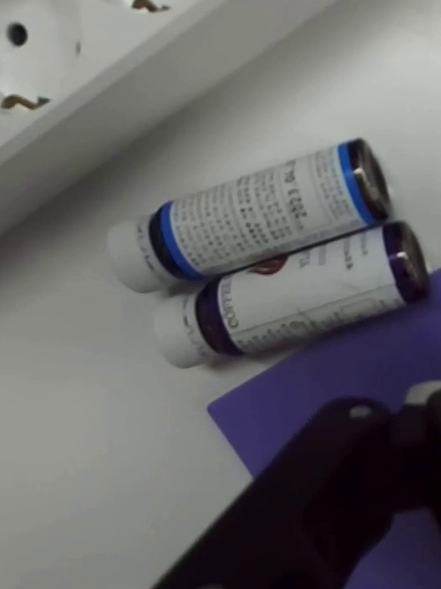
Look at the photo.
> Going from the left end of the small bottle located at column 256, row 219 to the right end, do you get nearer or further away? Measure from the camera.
nearer
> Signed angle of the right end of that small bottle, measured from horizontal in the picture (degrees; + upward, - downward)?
19
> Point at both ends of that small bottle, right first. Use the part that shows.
column 383, row 175 and column 113, row 269
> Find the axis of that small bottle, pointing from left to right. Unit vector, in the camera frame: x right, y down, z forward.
x=0.84, y=-0.30, z=-0.46
